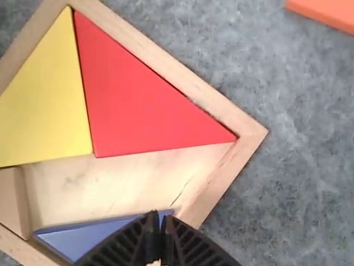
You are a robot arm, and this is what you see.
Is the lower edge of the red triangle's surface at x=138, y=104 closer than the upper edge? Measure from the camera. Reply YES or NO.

YES

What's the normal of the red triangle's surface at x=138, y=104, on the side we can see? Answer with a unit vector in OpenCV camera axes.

(0.05, -0.08, -1.00)

